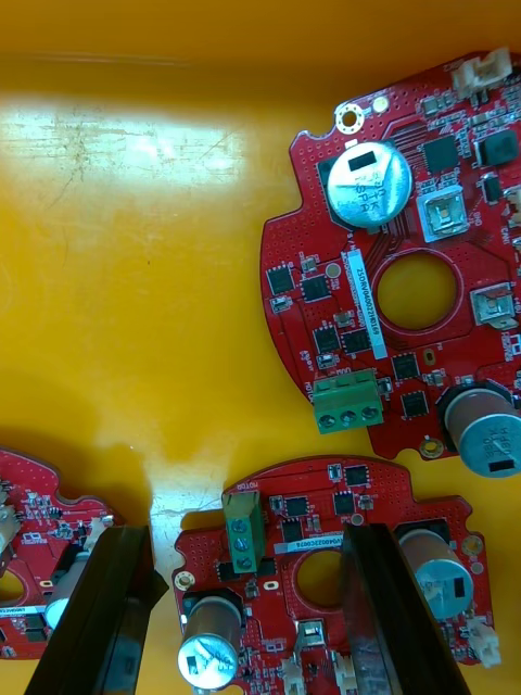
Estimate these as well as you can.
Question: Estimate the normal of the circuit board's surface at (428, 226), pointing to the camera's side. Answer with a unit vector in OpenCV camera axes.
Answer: (-0.17, 0.31, -0.94)

